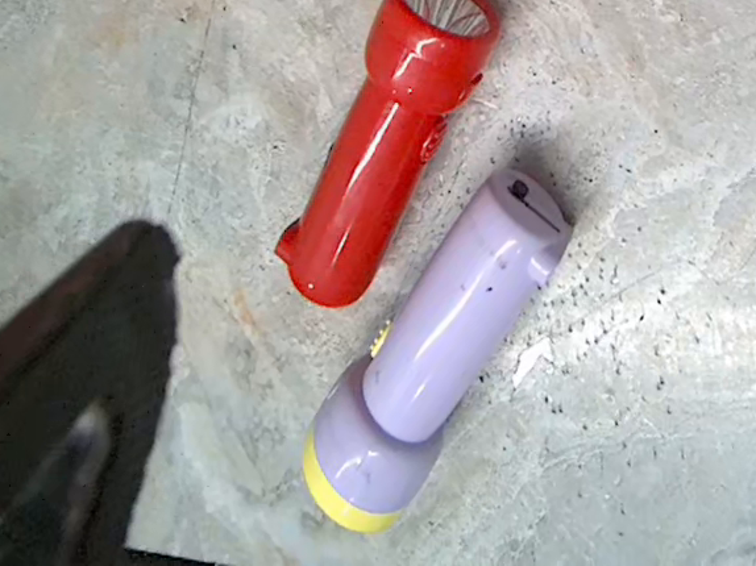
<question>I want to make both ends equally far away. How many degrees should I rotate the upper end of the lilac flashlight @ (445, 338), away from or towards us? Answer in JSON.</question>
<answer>{"turn": "away", "degrees": 33}</answer>
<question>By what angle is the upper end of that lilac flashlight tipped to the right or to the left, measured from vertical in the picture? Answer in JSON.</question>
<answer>{"direction": "right", "degrees": 34}</answer>
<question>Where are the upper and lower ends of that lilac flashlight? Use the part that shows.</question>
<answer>(544, 189) and (326, 515)</answer>
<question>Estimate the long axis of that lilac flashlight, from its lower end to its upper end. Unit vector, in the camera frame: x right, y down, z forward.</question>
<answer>[0.51, -0.67, -0.54]</answer>
